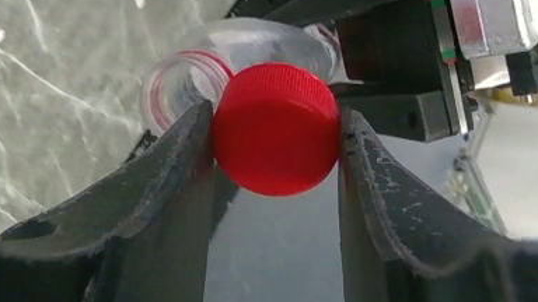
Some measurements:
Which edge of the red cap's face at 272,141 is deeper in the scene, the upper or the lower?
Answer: the lower edge
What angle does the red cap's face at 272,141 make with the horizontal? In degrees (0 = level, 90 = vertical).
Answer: 53°
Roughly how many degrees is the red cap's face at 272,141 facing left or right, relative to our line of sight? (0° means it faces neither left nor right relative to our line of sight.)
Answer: 4° left
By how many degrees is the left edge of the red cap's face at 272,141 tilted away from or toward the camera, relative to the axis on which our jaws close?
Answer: 1° away from the camera
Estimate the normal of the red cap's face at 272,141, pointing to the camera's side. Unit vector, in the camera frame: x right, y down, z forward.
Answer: x=-0.07, y=0.41, z=-0.91
